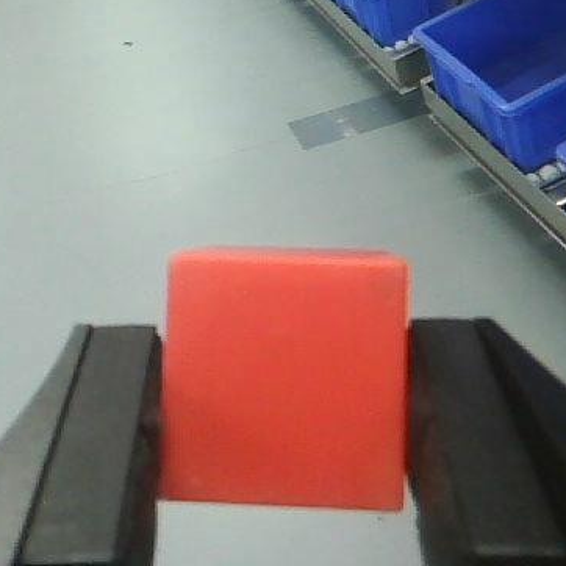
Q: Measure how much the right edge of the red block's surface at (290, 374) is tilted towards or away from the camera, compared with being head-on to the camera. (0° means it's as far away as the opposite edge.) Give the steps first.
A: Normal (right, down, forward): [0.01, 0.18, -0.98]
Result: away by 1°
